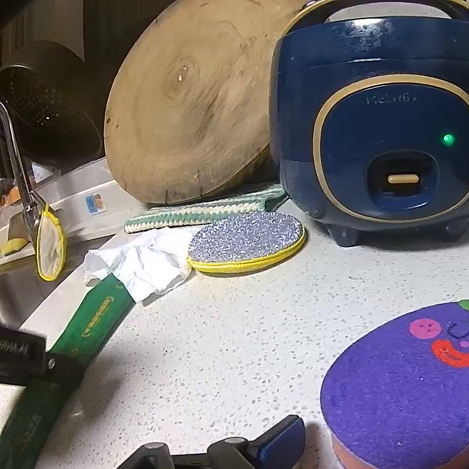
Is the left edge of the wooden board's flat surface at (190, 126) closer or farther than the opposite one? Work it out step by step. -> Normal (right, down, forward): x=-0.57, y=0.17, z=-0.80
Result: farther
